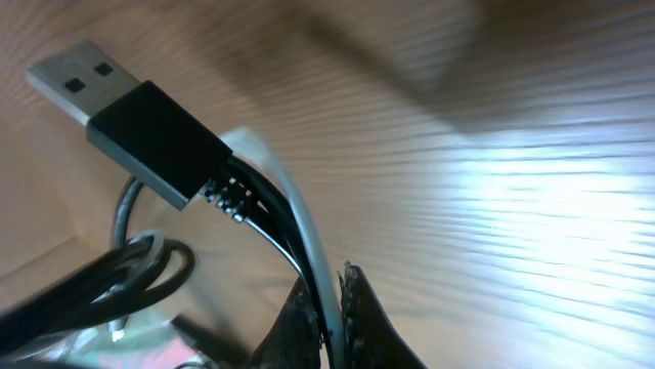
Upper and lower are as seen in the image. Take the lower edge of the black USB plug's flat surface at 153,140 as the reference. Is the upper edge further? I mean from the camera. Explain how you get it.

Normal (right, down, forward): [0.35, -0.40, -0.85]
Result: Yes

